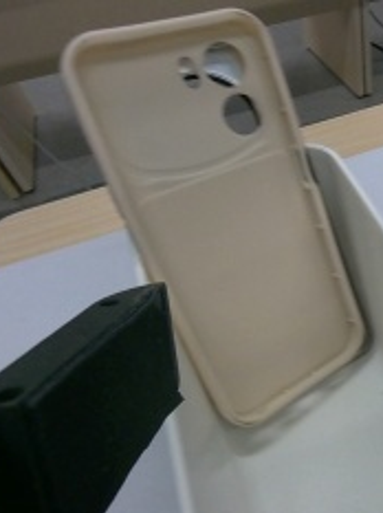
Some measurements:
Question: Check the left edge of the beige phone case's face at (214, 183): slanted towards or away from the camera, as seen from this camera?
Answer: towards the camera

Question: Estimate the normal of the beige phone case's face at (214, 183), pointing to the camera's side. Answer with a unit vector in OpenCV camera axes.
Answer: (0.27, 0.10, -0.96)

